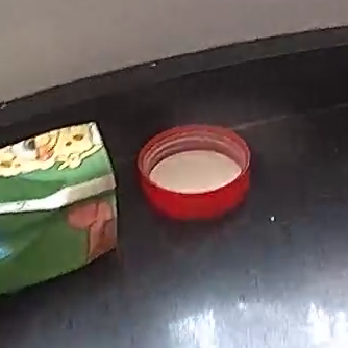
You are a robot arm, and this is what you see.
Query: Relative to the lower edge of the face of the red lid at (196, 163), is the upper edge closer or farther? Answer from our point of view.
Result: farther
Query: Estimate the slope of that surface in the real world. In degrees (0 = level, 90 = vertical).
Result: 5 degrees
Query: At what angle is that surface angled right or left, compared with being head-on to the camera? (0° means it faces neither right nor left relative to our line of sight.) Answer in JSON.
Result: {"direction": "left", "degrees": 5}
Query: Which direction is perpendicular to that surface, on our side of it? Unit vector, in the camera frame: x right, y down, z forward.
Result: (-0.09, -0.70, -0.71)
